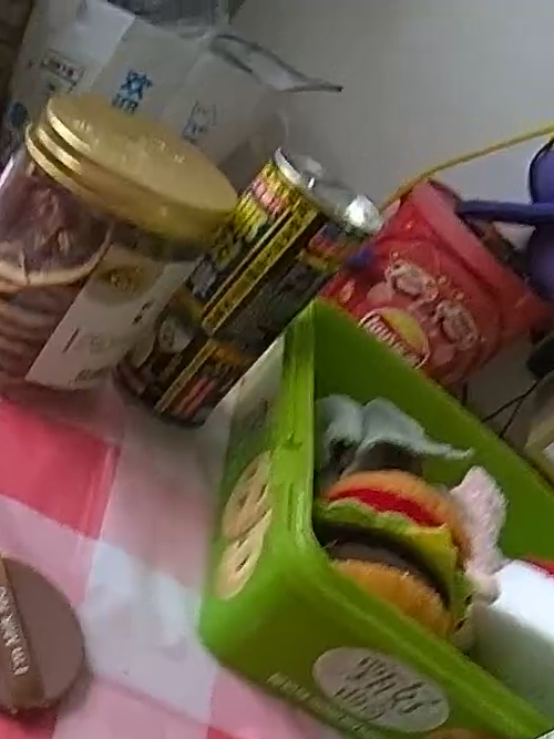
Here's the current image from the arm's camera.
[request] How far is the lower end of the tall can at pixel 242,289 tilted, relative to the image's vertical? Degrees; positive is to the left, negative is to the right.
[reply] 38
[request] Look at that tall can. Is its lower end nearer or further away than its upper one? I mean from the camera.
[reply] further away
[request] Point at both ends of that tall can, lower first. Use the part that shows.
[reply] 152,409 and 335,173
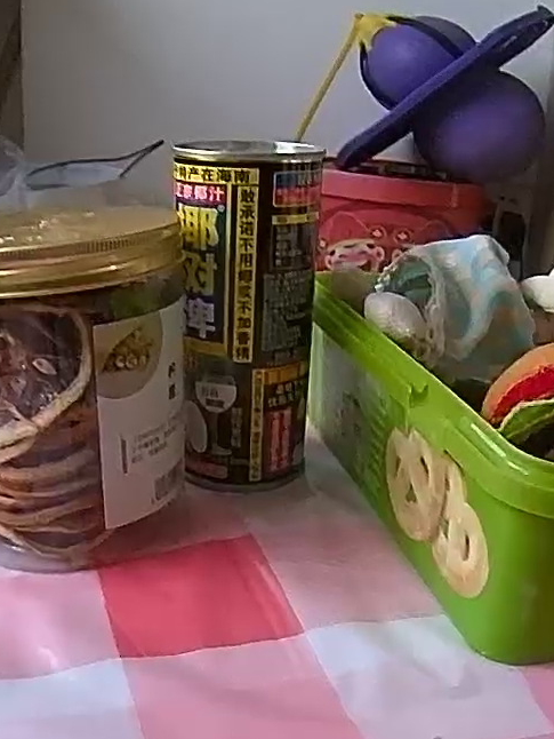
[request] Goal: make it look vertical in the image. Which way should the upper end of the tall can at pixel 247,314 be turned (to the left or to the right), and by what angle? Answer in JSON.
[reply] {"turn": "none", "degrees": 0}
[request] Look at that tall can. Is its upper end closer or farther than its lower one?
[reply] closer
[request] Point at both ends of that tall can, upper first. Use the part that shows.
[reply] 247,140 and 248,490
